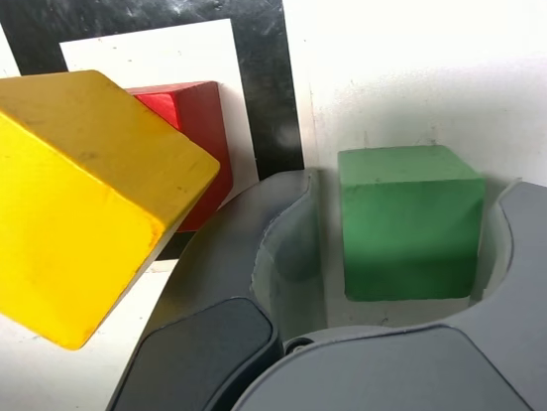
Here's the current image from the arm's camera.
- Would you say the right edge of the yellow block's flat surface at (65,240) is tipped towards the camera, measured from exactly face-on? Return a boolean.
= True
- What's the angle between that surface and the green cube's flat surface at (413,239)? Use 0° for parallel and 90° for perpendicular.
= 2°
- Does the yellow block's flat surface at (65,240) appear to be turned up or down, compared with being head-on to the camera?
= Down
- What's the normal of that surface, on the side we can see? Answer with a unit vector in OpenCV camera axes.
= (-0.10, 0.29, -0.95)
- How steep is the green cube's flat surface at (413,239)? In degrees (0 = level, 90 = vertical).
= 5°
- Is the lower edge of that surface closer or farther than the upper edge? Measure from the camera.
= Farther
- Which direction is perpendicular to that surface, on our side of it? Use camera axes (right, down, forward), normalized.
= (-0.13, 0.29, -0.95)
